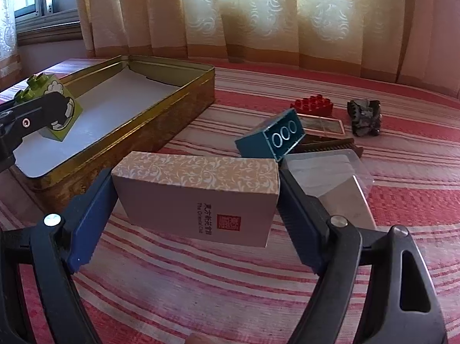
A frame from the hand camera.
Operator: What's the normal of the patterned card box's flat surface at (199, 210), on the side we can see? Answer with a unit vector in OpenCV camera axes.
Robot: [-0.11, 0.60, -0.79]
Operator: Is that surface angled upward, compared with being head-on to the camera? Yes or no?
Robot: no
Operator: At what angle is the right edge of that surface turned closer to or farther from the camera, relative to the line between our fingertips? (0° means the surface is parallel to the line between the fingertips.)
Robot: 14 degrees closer to the camera
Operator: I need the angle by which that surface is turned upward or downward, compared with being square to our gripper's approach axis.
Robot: 8 degrees downward
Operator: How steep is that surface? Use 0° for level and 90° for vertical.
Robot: 85 degrees
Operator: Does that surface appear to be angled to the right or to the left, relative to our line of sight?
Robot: to the left
